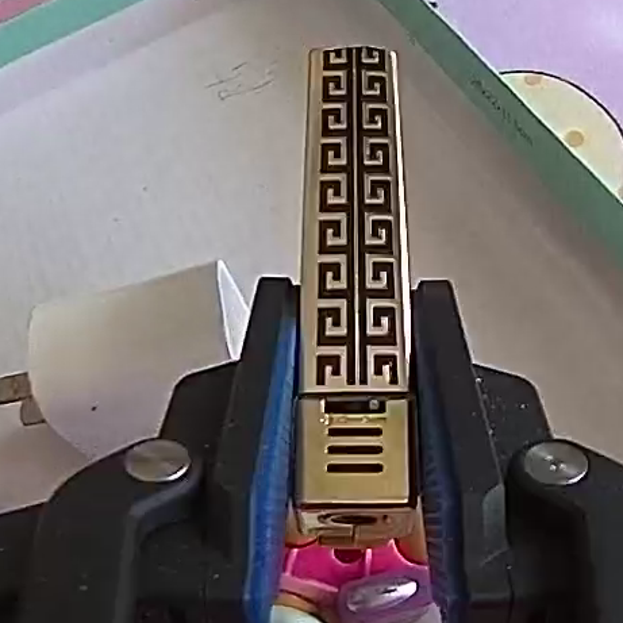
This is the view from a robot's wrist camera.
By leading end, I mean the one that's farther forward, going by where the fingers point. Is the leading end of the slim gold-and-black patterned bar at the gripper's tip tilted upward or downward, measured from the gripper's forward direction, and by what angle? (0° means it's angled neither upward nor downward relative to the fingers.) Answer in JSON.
{"direction": "up", "degrees": 35}

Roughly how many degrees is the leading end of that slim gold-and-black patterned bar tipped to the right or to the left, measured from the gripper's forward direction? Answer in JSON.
{"direction": "right", "degrees": 2}

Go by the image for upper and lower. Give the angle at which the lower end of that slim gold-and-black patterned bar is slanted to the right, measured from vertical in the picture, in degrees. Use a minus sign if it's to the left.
-1

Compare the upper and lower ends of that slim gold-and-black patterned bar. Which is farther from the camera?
the upper end

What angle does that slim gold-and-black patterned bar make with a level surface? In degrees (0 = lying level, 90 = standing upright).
7°

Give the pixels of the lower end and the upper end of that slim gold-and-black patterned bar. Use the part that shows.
x=351, y=545 and x=360, y=45

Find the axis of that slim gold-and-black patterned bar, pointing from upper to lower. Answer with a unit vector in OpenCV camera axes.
x=-0.04, y=0.91, z=-0.41

